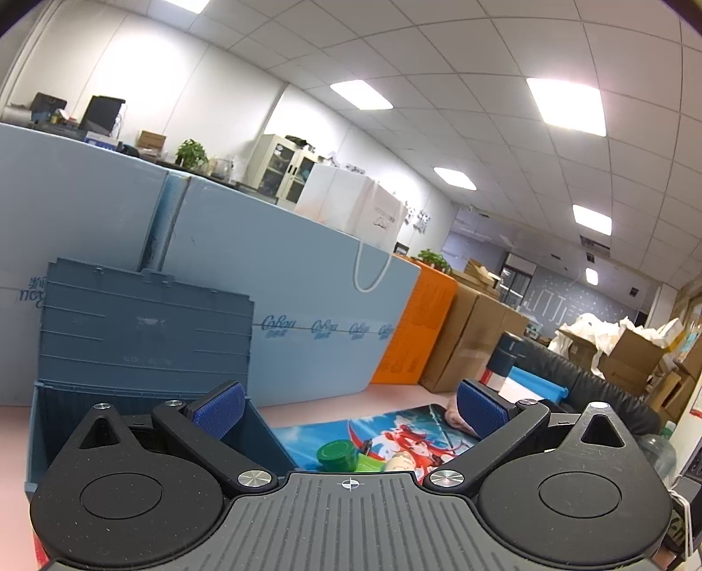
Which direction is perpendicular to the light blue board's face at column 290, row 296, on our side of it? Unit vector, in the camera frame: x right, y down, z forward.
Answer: [0.70, 0.37, -0.62]
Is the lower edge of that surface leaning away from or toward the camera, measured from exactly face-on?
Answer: Away
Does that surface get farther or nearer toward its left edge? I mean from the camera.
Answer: Nearer
